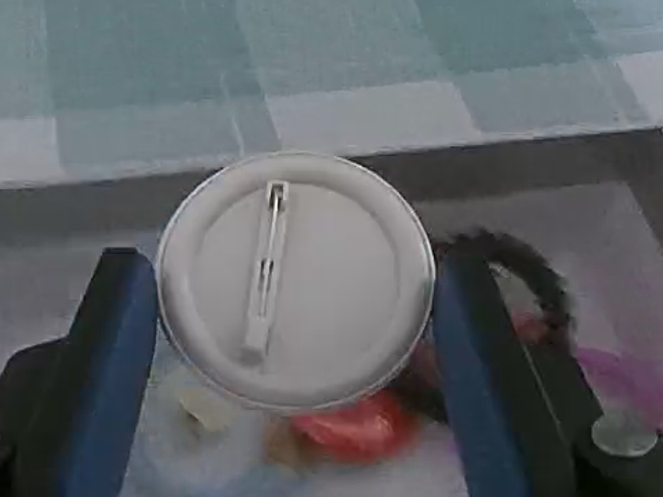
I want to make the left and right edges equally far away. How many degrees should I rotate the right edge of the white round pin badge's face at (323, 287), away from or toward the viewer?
Turn it toward the viewer by 1°
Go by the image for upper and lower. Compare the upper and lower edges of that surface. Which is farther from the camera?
The upper edge
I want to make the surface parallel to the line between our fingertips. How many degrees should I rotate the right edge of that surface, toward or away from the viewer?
Turn it away from the viewer by 2°
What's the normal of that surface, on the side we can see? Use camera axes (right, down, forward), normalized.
(0.02, -0.32, -0.95)
